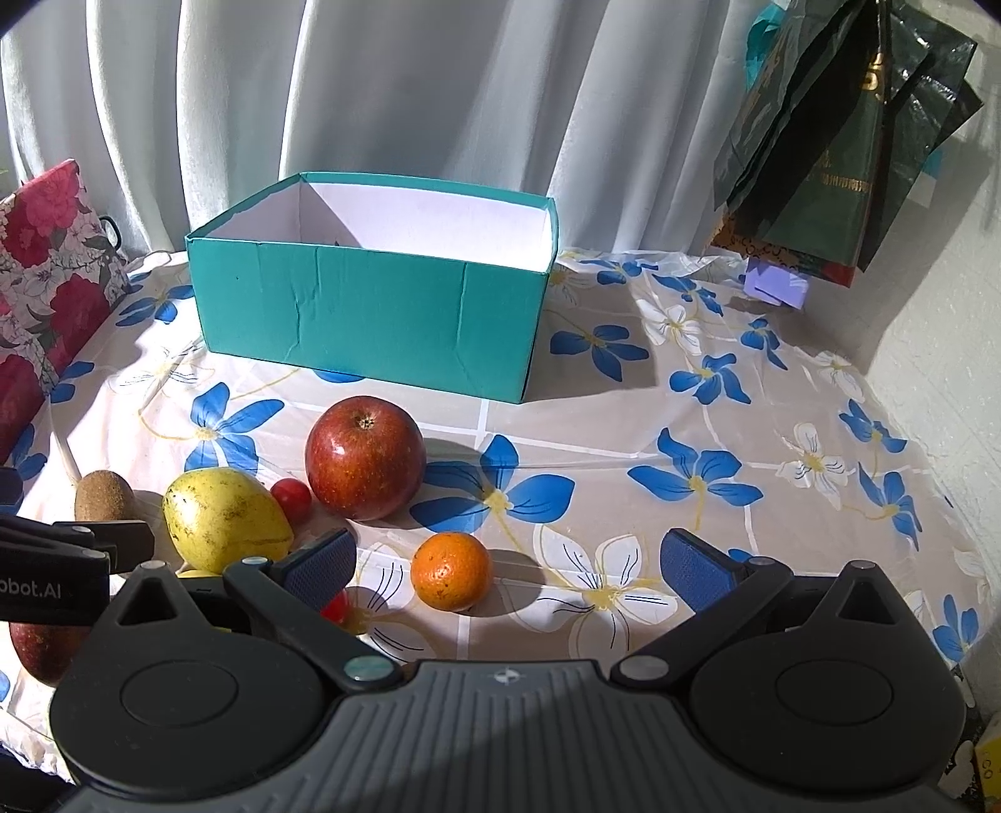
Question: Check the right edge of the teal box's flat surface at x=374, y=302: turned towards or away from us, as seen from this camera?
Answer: towards

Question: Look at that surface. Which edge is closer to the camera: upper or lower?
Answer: upper

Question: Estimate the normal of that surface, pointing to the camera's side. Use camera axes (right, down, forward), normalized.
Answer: x=-0.10, y=0.65, z=-0.75

